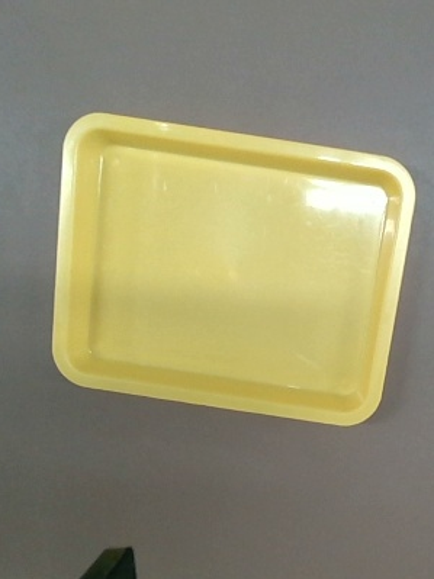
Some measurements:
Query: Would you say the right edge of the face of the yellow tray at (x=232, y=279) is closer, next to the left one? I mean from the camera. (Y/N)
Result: Y
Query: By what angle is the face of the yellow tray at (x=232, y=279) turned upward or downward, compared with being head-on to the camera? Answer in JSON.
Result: {"direction": "down", "degrees": 4}
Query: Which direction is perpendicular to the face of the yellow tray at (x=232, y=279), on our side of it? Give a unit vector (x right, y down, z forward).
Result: x=-0.23, y=0.09, z=-0.97
